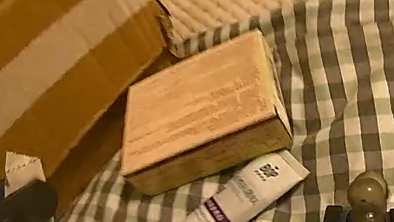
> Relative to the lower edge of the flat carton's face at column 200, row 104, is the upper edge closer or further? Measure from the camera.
further
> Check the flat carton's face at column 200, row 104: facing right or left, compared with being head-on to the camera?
left
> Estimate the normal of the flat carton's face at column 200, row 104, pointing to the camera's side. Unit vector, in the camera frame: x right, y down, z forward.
x=-0.50, y=-0.53, z=-0.68
